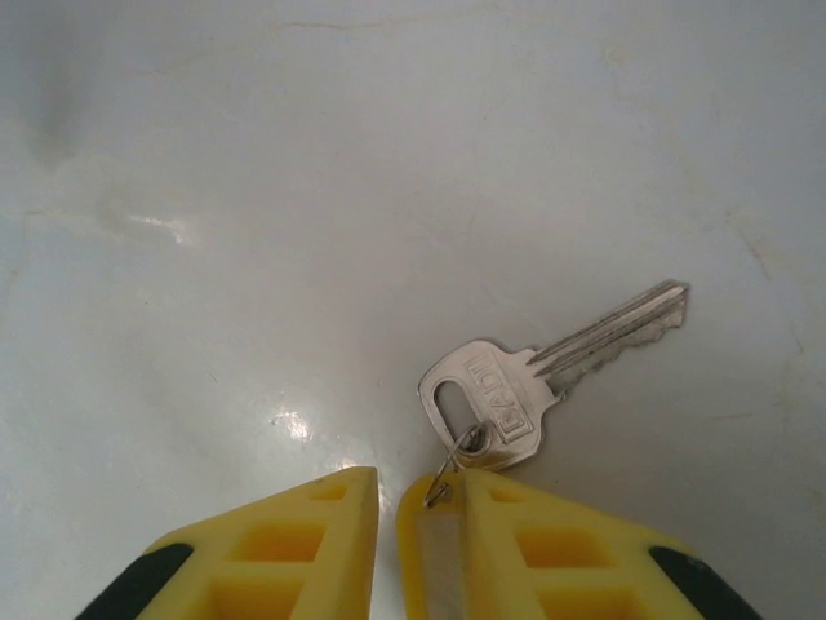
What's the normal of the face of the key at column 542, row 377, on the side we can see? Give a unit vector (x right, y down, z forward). (-0.35, -0.08, -0.93)
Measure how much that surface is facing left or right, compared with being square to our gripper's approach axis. 24° left
